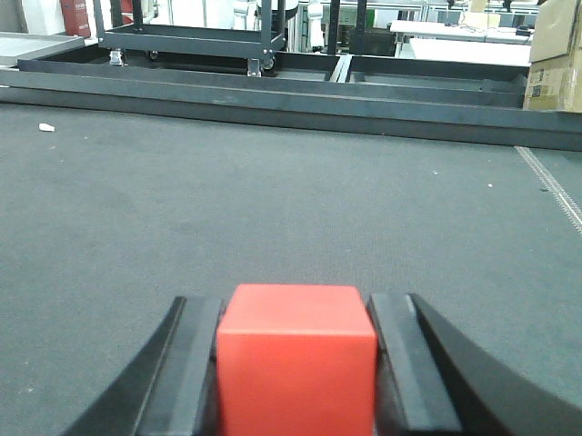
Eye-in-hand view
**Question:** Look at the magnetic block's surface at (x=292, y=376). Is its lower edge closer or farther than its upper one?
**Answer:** farther

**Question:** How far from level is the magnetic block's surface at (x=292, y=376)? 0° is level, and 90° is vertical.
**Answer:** 69 degrees

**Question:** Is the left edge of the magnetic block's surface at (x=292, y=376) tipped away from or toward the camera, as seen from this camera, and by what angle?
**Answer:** 0 degrees

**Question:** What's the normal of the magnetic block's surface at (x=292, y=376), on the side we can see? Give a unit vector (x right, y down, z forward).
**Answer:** [0.00, 0.18, -0.98]

